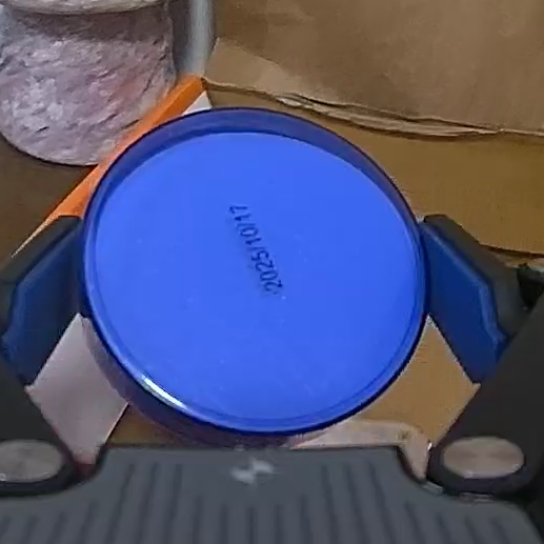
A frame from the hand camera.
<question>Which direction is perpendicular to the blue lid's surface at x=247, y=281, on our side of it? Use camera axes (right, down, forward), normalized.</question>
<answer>(0.13, -0.41, -0.90)</answer>
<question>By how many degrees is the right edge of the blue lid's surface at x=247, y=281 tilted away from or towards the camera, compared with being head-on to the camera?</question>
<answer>7° away</answer>
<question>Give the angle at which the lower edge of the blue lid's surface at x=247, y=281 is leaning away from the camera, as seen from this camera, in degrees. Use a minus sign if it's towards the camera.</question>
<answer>-24</answer>
